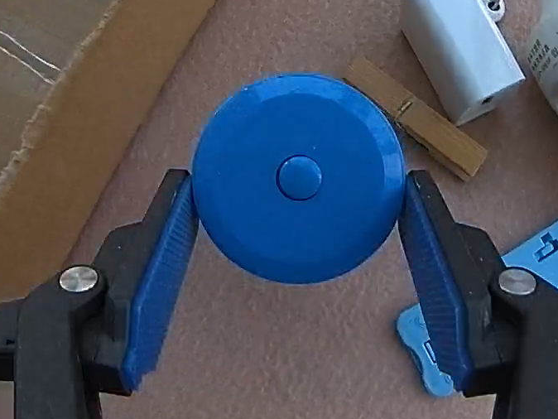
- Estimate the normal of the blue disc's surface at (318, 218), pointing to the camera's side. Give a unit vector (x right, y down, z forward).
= [-0.06, 0.13, -0.99]
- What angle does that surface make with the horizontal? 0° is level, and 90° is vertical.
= 13°
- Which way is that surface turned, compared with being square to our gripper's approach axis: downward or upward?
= Upward
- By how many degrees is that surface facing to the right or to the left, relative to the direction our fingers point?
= To the left by 2°
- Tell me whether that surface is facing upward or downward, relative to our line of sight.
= Downward
